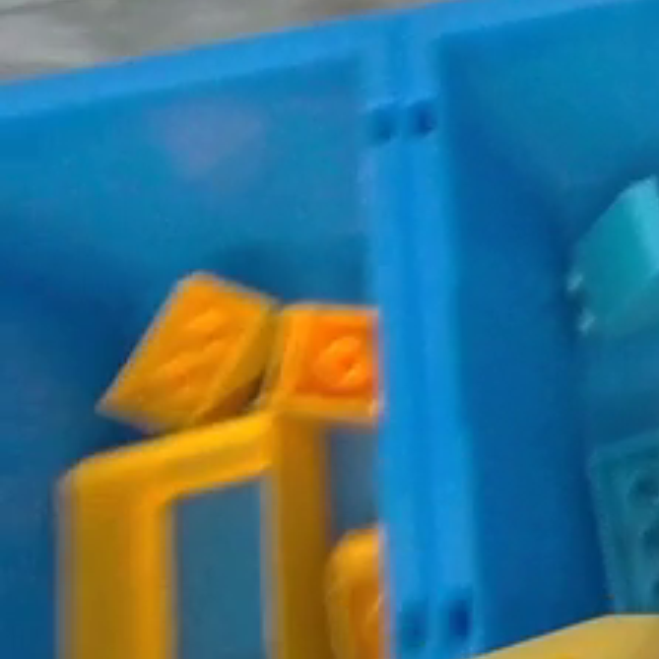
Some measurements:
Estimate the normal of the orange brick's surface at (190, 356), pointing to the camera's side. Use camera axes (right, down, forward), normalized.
x=-0.33, y=-0.18, z=-0.93
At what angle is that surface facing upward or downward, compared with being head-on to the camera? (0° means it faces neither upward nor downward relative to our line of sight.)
Upward by 10°.
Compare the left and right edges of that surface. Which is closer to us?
The right edge.
